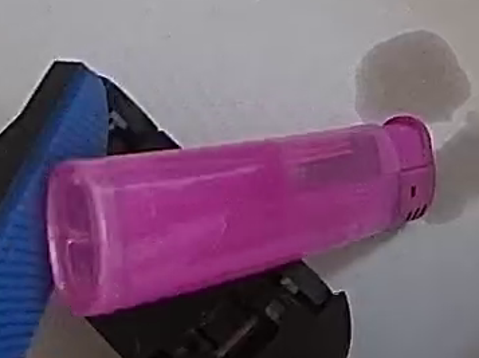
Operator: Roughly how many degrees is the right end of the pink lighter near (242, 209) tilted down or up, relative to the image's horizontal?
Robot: 13° up
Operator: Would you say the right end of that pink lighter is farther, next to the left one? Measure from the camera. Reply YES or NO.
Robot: YES
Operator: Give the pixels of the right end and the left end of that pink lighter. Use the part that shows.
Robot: (437, 159) and (45, 246)
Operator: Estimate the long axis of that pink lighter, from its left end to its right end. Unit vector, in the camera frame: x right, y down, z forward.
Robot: x=0.72, y=-0.14, z=0.68
